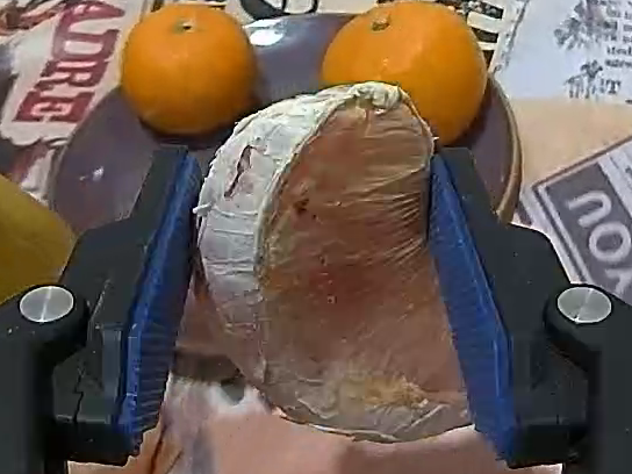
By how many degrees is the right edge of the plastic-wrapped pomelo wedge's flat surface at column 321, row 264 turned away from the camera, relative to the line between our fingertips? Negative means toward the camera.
27
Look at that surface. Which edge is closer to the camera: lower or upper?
upper
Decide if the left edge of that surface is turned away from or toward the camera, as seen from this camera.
toward
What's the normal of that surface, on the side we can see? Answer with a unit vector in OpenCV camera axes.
x=0.47, y=0.46, z=-0.75
